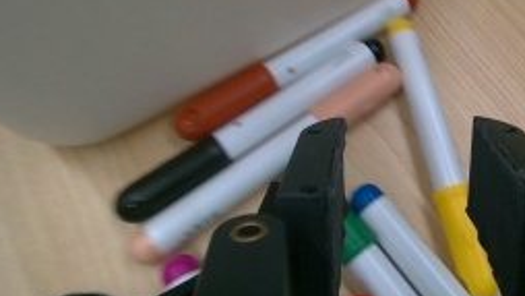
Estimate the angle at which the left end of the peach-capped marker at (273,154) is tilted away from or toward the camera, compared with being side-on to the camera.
8 deg toward
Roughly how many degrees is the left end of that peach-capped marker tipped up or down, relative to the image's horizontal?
36 deg down
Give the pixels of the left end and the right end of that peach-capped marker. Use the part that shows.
(134,257) and (394,64)
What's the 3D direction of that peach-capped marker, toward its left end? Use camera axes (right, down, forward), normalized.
x=-0.80, y=0.59, z=-0.12
